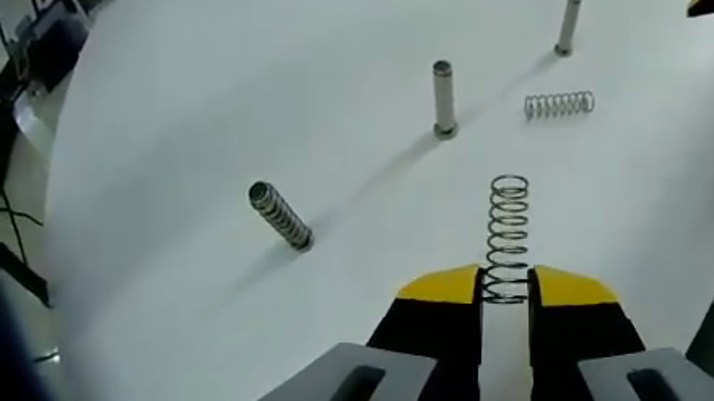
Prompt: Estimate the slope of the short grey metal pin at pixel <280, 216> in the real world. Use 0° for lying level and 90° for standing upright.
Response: 88°.

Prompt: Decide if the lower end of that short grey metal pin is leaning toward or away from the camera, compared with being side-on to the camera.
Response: Away from the camera.

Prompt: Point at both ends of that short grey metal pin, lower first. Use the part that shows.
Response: <310, 247> and <252, 184>

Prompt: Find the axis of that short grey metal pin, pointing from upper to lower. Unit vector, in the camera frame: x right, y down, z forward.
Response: (0.29, 0.49, 0.82)

